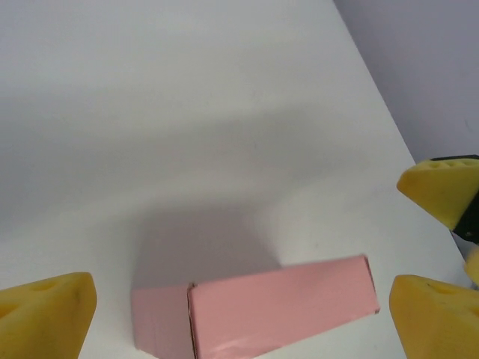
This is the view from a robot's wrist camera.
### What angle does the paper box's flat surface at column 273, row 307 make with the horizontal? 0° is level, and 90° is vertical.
1°

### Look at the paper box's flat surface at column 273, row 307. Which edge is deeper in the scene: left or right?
right

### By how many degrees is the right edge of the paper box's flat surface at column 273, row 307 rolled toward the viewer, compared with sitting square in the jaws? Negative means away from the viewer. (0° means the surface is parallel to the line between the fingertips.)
-33

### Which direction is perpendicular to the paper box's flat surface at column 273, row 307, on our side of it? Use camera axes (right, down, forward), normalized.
x=0.54, y=-0.31, z=-0.78

